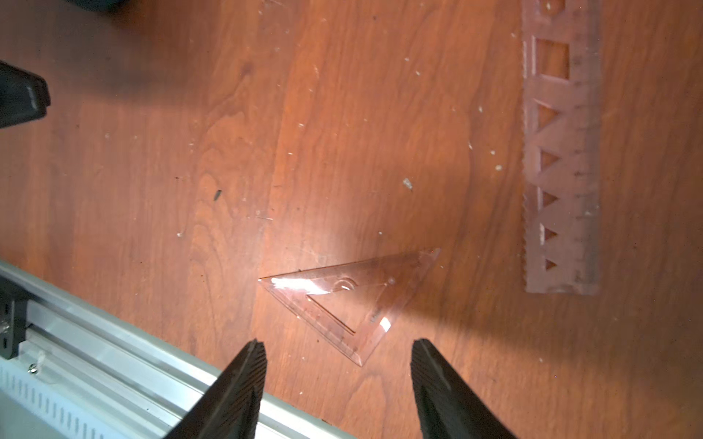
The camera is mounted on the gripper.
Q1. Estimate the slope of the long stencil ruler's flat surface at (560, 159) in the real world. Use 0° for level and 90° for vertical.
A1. 1 degree

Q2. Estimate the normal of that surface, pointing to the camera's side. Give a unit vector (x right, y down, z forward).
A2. x=-0.21, y=0.07, z=-0.98

